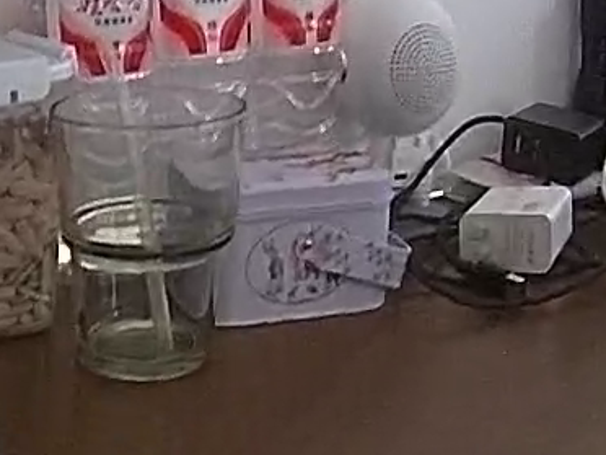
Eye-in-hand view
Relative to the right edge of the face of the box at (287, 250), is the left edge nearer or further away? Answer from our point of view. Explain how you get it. Normal (right, down, forward): x=0.41, y=0.19, z=-0.89
Result: nearer
